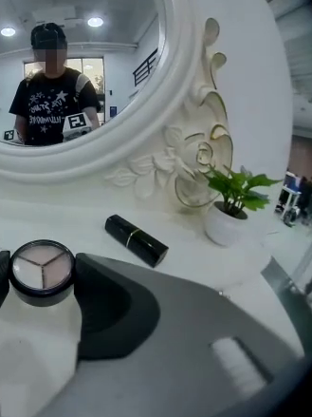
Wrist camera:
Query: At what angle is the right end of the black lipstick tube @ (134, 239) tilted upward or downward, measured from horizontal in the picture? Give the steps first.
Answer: Ends: right (162, 259); left (106, 219)
Result: 36° down
